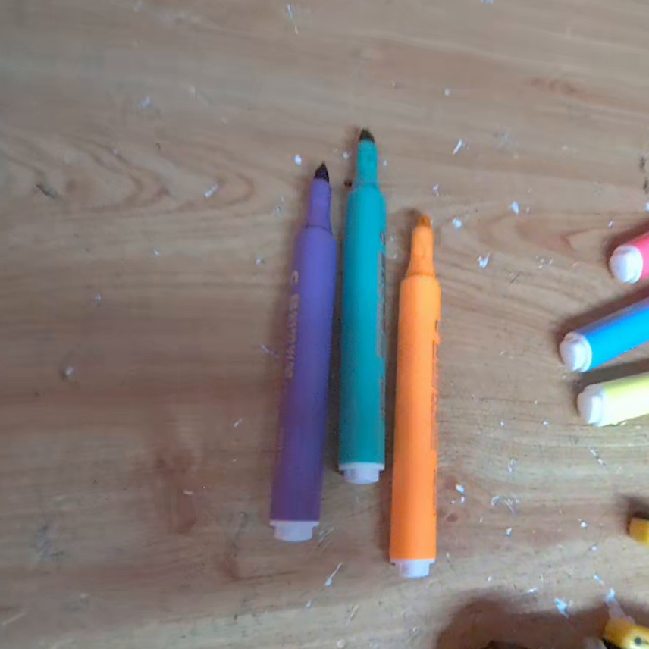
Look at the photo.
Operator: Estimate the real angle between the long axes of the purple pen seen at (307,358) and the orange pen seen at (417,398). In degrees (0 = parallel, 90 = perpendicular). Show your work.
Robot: Ends: upper (323,165); lower (292,541)
Axis, lower to upper (right, down, forward): (0.10, -0.95, 0.31)
Other ends: upper (424,216); lower (411,577)
Other axis, lower to upper: (0.09, -0.94, 0.32)
Result: 1°.
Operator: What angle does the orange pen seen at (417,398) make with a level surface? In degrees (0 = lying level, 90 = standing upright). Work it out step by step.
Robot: Ends: upper (424,216); lower (411,577)
Axis, lower to upper (right, down, forward): (0.09, -0.94, 0.32)
Up: (0.01, -0.32, -0.95)
Result: 0°.
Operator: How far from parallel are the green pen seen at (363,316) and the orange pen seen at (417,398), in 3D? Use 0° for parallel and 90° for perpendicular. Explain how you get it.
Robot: Ends: upper (366,130); lower (361,483)
Axis, lower to upper (right, down, forward): (0.04, -0.94, 0.33)
Other ends: upper (424,216); lower (411,577)
Other axis, lower to upper: (0.09, -0.94, 0.32)
Result: 2°.
